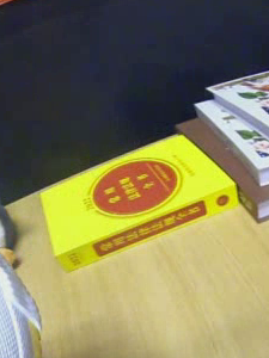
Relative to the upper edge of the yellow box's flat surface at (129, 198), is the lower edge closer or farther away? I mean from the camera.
Closer.
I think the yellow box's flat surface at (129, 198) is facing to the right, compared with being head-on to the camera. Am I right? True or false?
False.
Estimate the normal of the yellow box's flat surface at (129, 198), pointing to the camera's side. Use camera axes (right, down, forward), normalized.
[-0.29, -0.77, -0.56]
